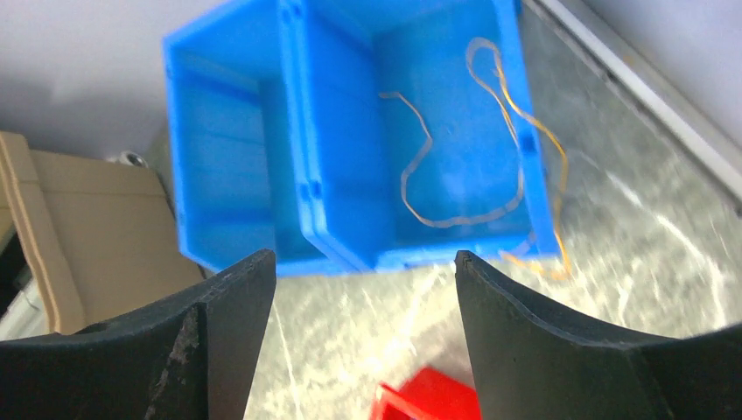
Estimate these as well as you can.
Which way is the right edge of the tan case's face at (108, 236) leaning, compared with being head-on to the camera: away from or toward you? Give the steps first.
Normal (right, down, forward): [0.75, -0.59, -0.30]
Result: away from me

